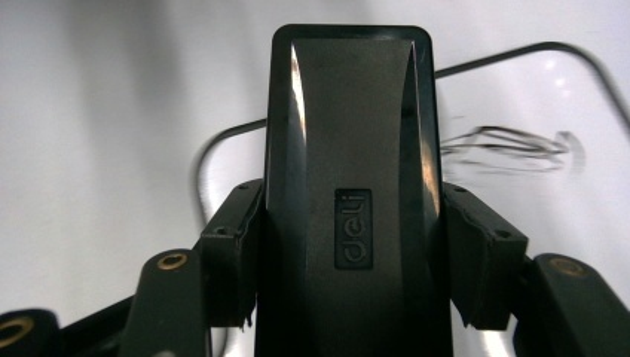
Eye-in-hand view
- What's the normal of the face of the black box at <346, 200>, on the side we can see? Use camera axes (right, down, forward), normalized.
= (-0.04, -0.23, -0.97)
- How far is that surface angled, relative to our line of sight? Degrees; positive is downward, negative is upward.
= -10
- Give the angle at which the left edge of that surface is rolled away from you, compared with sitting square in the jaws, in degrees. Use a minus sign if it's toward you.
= 3
